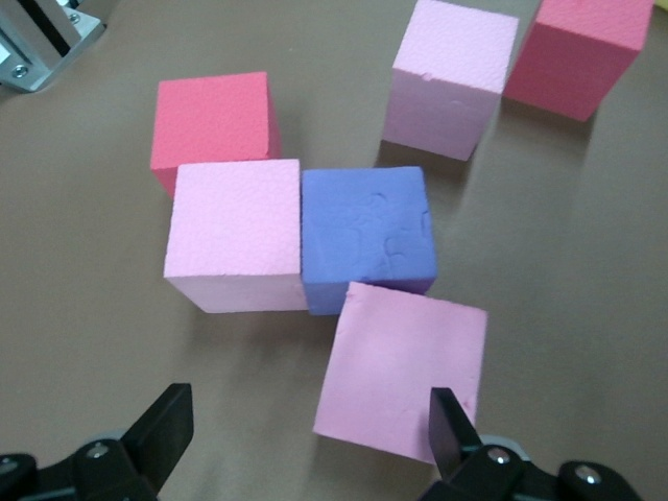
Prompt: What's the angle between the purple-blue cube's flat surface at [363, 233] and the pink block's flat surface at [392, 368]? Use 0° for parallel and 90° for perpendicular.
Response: 1°.

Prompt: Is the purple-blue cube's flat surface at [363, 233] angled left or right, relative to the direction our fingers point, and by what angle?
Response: Left by 1°.

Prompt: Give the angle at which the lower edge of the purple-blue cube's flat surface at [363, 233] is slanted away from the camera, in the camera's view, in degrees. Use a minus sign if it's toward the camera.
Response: -25

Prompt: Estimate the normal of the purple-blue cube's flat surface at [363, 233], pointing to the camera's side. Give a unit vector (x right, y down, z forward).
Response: (-0.03, -0.38, -0.92)

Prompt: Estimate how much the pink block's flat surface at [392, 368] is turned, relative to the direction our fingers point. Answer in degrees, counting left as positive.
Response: 1

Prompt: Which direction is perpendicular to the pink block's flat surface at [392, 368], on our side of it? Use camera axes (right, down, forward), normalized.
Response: (-0.04, -0.39, -0.92)

